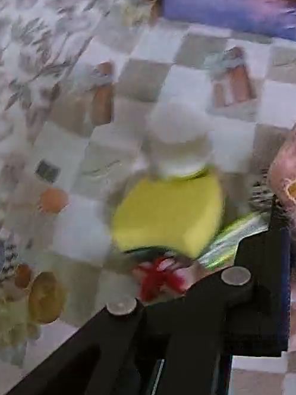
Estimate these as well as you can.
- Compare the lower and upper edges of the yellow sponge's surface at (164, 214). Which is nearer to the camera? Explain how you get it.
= Normal (right, down, forward): x=-0.43, y=-0.51, z=-0.75
Result: the lower edge
